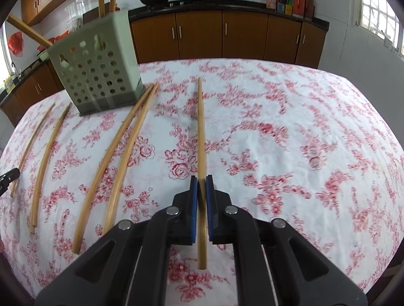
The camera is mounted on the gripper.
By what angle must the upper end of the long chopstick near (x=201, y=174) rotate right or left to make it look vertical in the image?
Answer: Turn it 1 deg right.
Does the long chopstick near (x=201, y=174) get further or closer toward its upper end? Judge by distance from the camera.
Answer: Further.
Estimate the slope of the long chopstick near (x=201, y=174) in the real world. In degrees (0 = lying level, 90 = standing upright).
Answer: 0 deg.
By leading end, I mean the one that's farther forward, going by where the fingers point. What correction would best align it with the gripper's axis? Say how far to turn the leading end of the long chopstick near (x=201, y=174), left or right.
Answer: Turn it 1 deg right.
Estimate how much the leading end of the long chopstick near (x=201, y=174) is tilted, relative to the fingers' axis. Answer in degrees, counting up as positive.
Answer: 35
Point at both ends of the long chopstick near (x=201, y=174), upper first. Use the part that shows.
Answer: (x=200, y=77) and (x=203, y=269)
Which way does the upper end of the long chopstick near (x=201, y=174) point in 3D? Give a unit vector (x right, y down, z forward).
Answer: [-0.02, -0.81, 0.59]
